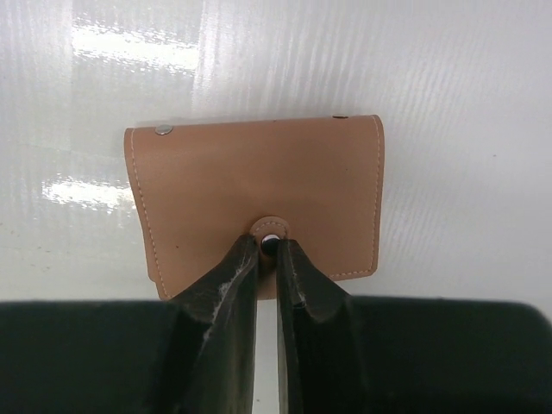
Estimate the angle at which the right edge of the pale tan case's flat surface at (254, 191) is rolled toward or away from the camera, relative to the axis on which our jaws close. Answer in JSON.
{"direction": "away", "degrees": 8}
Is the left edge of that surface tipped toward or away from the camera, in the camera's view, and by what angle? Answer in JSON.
{"direction": "toward", "degrees": 5}
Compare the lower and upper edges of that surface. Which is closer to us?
upper
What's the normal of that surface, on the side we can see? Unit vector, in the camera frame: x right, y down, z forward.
[0.14, 0.33, -0.93]
